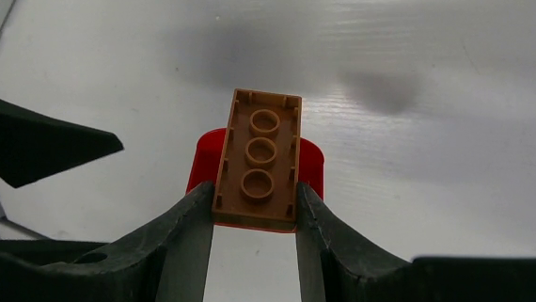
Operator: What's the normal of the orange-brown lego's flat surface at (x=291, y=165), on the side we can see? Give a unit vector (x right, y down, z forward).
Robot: x=0.07, y=-0.55, z=-0.83
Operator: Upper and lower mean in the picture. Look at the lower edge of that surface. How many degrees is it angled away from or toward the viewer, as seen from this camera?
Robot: 31° toward the viewer
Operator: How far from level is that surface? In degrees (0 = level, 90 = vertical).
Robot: 67°
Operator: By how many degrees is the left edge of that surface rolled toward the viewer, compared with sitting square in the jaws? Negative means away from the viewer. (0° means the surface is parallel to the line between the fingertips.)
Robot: 4
